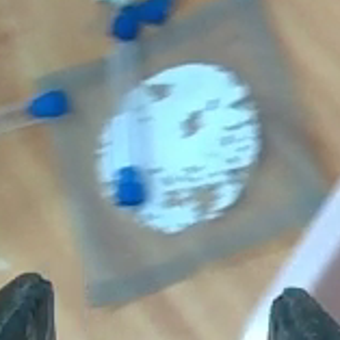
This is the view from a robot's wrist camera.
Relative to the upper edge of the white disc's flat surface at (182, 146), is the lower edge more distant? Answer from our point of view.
No.
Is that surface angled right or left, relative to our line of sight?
Left.
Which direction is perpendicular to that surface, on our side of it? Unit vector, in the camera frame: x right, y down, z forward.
[-0.42, -0.28, -0.86]
